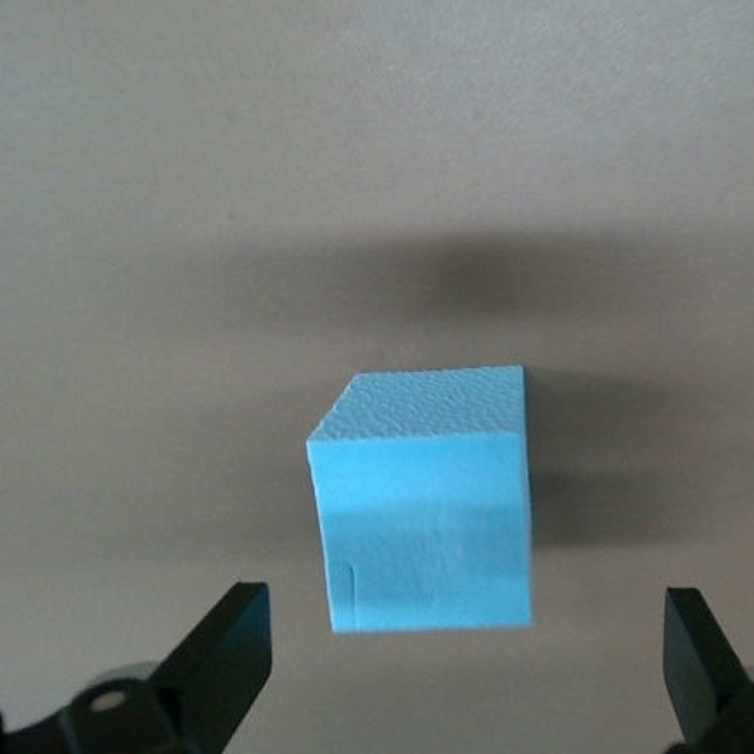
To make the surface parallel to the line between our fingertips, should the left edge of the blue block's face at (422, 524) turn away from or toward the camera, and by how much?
Turn it 1° toward the camera.
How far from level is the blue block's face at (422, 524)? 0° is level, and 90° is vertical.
5°.
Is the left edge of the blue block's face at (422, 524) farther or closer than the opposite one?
Farther.
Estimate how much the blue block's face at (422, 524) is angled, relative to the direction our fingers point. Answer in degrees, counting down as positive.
8
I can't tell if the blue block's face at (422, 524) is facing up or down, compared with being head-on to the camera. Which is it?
Down.
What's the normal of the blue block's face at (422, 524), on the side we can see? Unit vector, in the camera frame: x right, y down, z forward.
x=-0.20, y=0.27, z=-0.94
